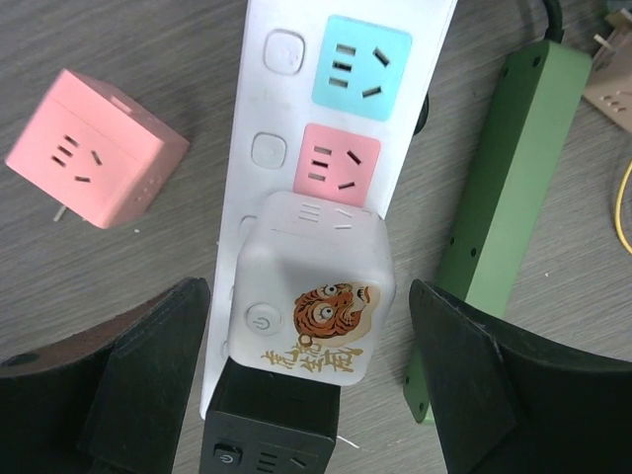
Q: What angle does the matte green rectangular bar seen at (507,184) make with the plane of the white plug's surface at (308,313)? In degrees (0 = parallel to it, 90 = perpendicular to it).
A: 14°
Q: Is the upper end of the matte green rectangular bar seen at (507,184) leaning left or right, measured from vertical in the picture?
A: Right
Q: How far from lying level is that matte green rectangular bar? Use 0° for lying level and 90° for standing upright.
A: 1°
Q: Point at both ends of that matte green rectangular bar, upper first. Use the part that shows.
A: (551,41) and (468,307)
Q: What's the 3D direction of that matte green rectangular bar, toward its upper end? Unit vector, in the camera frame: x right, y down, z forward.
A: (0.22, -0.96, -0.18)
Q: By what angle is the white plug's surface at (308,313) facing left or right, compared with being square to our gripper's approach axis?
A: Left by 6°
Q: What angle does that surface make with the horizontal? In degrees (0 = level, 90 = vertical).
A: 15°
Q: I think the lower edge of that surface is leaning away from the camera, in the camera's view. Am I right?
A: Yep
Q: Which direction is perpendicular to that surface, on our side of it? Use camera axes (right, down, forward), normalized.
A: (-0.09, 0.41, -0.91)
